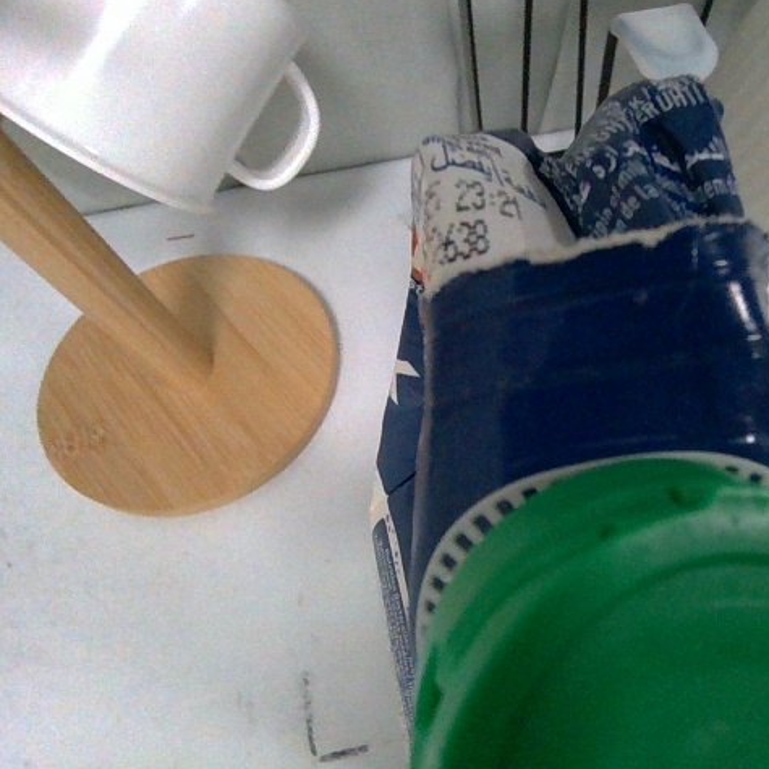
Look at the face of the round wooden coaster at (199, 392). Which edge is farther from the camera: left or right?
left
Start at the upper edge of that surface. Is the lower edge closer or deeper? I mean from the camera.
closer
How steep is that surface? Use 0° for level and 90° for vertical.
1 degree
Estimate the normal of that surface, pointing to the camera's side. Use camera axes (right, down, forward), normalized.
x=-0.19, y=-0.45, z=-0.87
